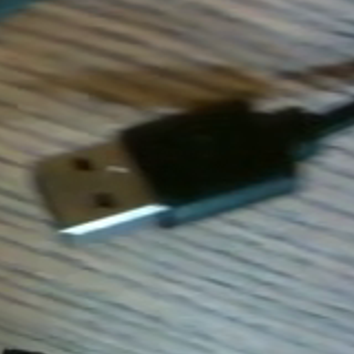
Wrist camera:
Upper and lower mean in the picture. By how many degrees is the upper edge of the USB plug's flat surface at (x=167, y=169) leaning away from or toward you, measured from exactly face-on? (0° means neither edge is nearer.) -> Away by 36 deg.
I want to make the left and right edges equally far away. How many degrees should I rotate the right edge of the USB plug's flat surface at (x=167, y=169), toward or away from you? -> Turn it toward me by 2 deg.
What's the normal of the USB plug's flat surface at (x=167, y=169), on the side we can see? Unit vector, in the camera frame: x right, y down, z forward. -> (0.04, -0.58, -0.82)
